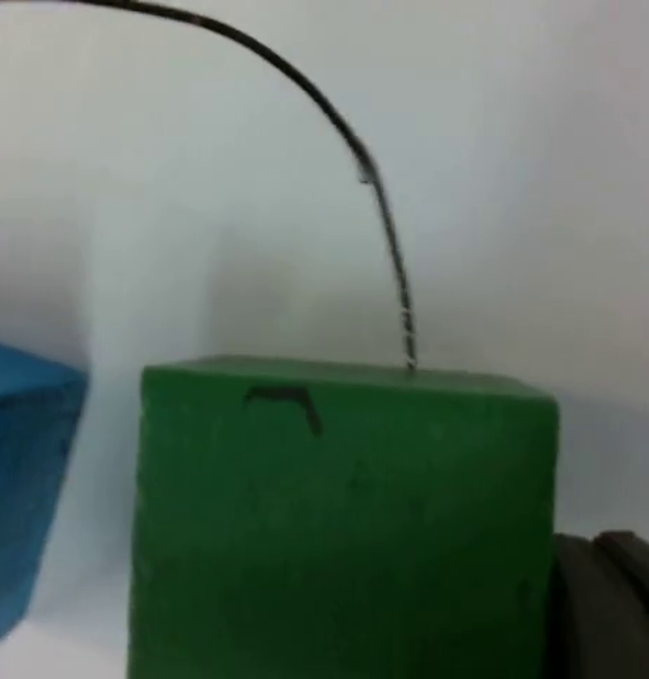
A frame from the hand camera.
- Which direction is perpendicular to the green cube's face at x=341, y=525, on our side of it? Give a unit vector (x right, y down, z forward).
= (-0.06, 0.00, -1.00)
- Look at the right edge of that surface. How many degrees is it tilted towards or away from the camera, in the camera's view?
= 2 degrees towards the camera
